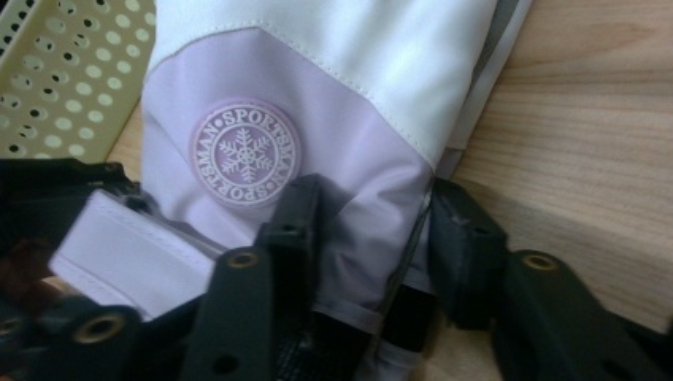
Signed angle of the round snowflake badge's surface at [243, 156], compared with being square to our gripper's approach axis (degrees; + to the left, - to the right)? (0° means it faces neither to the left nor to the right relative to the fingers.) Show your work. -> Normal (right, down, forward): x=0.03, y=0.19, z=-0.98
Fingers: x=-0.01, y=-0.31, z=0.95
Result: -1
